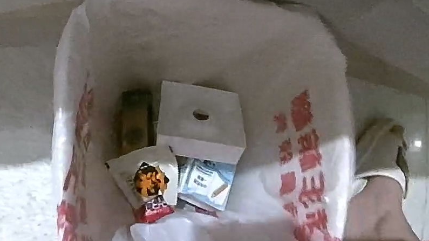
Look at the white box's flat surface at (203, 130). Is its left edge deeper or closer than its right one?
closer

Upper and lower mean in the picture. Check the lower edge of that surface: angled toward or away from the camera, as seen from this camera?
toward the camera

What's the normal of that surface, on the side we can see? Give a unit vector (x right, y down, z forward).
x=0.34, y=-0.46, z=-0.82

